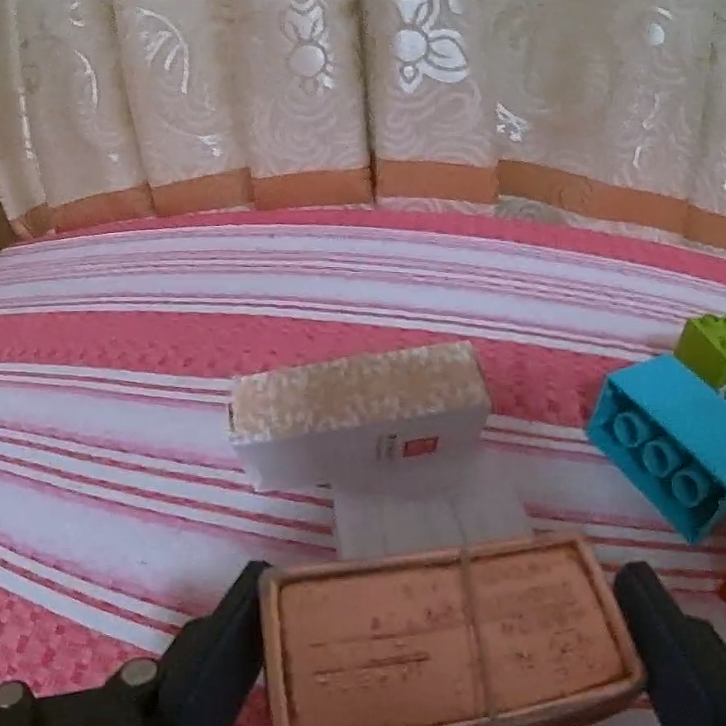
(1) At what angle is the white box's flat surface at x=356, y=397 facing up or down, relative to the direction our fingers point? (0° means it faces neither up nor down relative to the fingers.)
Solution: Up by 44°.
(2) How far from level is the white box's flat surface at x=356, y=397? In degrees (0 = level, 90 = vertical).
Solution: 16°.
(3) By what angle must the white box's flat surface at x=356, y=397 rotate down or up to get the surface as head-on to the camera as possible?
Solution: Turn it down by 33°.
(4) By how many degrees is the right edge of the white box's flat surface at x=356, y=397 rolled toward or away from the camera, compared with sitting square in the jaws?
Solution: Away by 7°.
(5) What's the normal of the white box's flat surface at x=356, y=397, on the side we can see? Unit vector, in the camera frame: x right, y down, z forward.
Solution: (-0.01, -0.60, -0.80)
